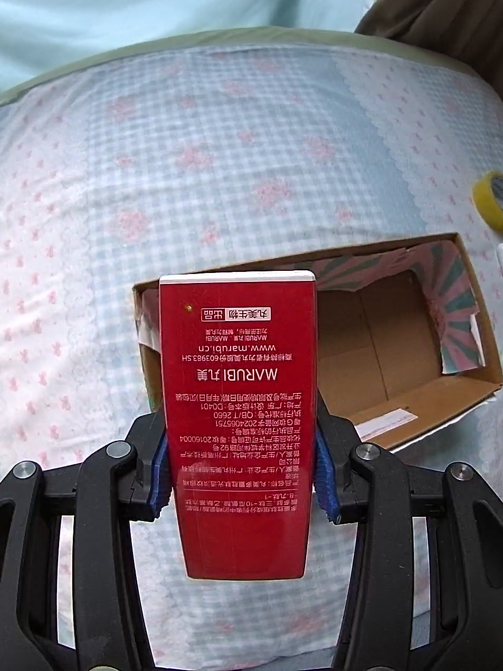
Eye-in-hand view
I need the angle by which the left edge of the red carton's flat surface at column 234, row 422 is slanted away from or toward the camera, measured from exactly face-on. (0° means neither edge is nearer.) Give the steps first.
Normal (right, down, forward): (0.00, 0.08, -1.00)
Result: away by 3°
